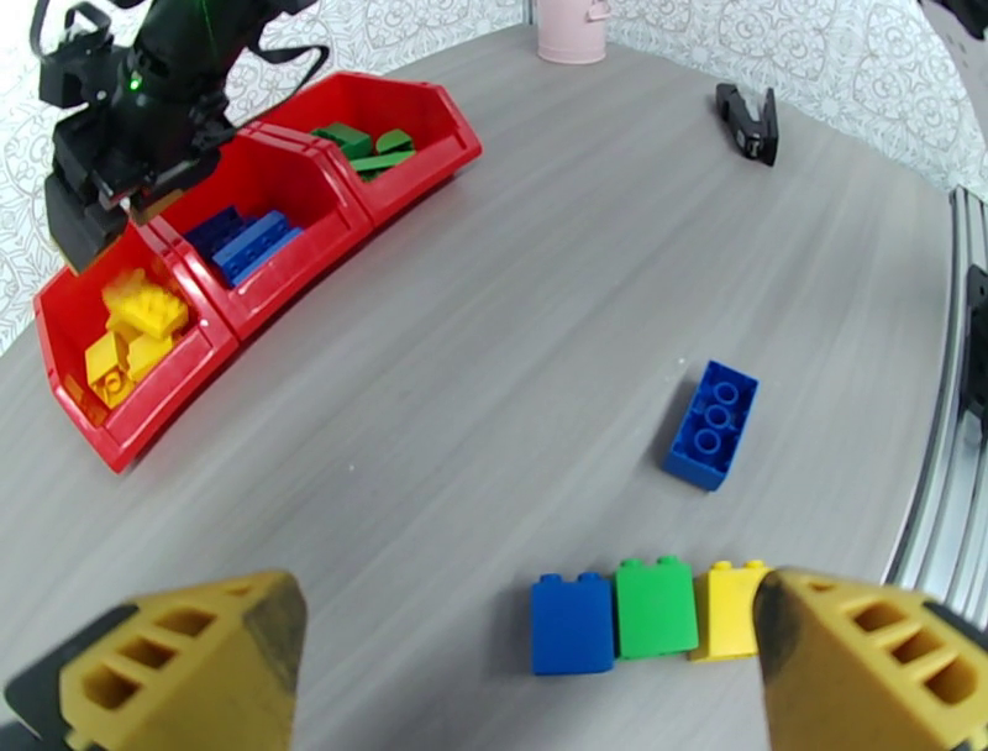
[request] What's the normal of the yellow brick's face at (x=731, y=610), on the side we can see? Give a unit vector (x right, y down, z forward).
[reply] (-0.07, -0.57, -0.82)
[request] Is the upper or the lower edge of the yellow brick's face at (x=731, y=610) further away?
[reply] upper
